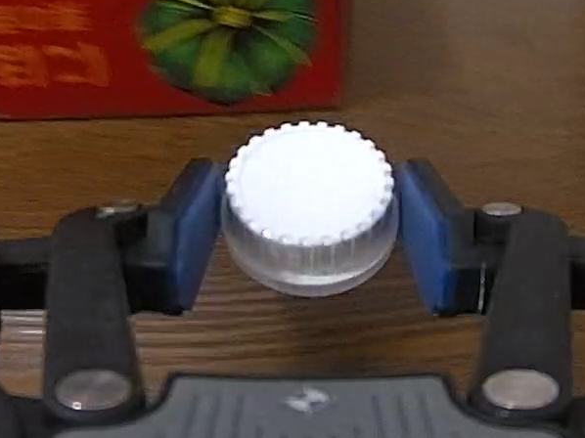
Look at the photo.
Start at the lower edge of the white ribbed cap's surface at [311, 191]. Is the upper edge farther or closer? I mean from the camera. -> farther
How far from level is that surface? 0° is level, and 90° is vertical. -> 4 deg
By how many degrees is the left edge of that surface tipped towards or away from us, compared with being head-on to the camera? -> towards us by 1 deg
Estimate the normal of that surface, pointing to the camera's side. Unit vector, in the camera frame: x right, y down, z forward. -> [-0.01, -0.68, -0.74]
